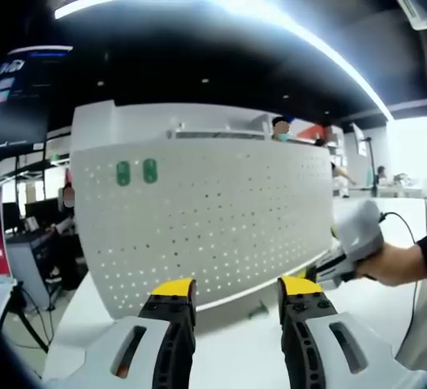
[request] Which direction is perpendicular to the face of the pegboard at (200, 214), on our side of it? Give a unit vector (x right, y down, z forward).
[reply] x=0.34, y=0.02, z=-0.94
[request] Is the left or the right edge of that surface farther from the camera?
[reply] right
